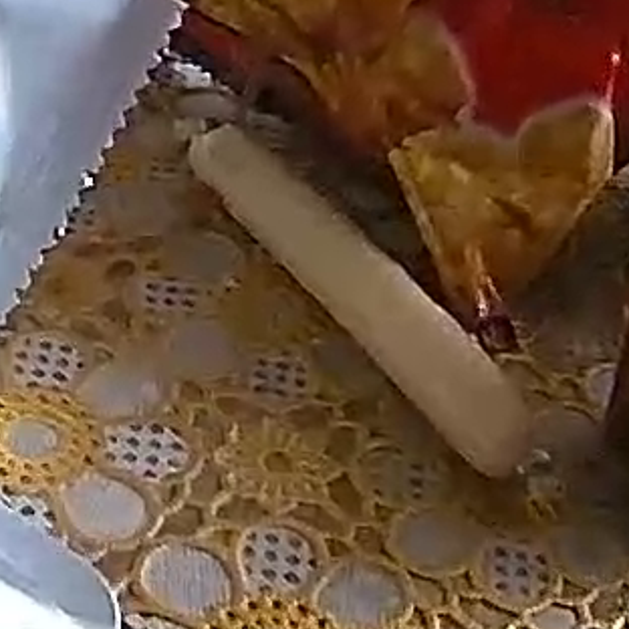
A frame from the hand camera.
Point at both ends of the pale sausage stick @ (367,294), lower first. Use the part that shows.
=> (528,465) and (199,128)
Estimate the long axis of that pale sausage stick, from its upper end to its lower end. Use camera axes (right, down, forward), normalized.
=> x=0.58, y=0.60, z=-0.55
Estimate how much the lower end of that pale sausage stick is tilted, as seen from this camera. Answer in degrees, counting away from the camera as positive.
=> -33
